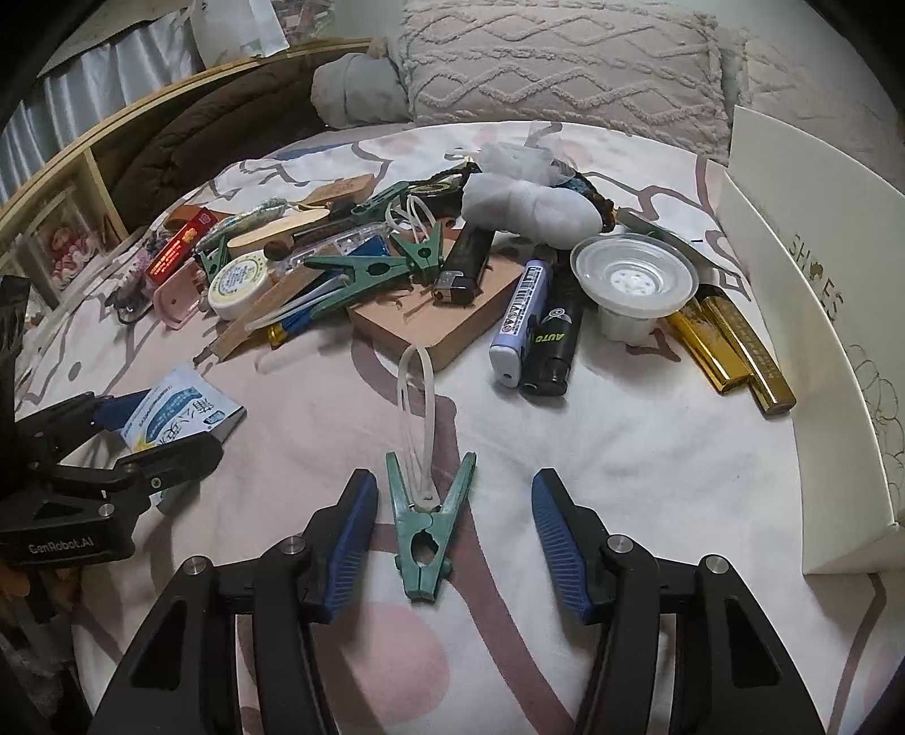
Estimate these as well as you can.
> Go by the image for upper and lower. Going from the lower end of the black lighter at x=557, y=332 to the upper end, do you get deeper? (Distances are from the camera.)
Yep.
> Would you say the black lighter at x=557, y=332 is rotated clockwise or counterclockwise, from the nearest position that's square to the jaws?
CW.
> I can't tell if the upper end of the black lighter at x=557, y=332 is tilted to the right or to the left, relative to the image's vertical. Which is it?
Right.
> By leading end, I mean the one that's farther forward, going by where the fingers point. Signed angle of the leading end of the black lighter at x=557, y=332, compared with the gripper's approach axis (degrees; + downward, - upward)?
-45
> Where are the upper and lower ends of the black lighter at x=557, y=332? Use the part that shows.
x=573, y=267 and x=540, y=397
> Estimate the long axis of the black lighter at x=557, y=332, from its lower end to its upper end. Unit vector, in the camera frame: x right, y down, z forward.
x=0.36, y=-0.78, z=0.51
